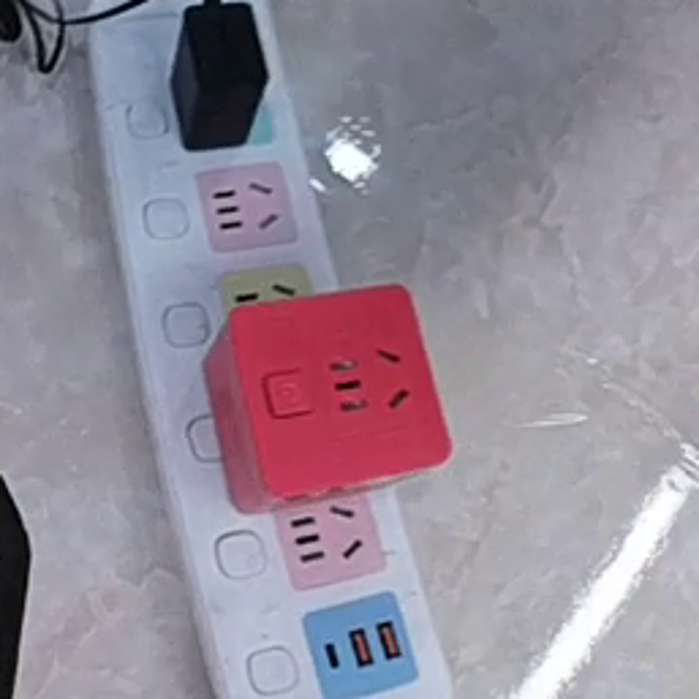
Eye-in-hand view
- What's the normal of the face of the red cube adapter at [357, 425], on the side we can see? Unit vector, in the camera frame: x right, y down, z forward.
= x=0.25, y=-0.29, z=-0.93
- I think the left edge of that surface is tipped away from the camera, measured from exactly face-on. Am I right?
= No
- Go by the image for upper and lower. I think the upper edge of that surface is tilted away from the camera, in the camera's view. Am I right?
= Yes
